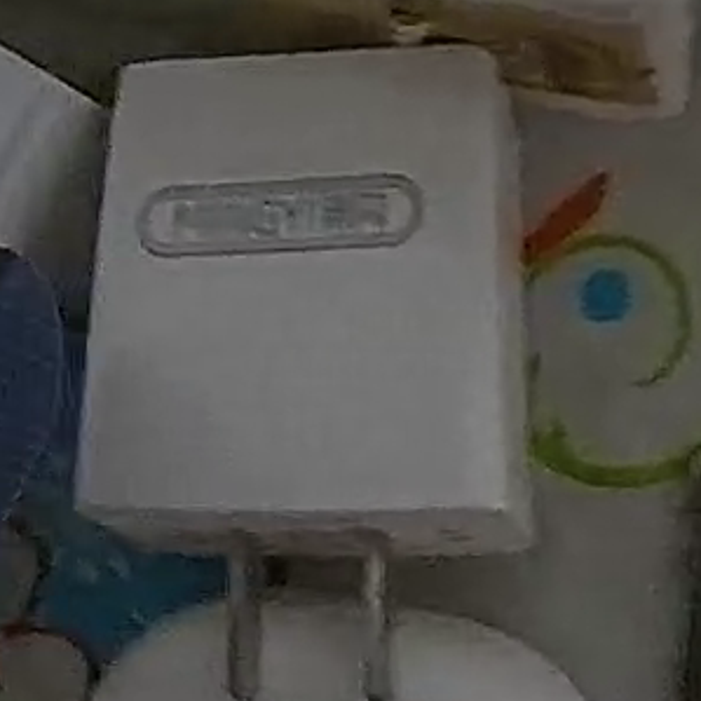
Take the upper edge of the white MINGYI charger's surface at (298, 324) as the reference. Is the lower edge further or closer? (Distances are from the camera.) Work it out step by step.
Normal (right, down, forward): (-0.25, -0.27, -0.93)
Result: closer
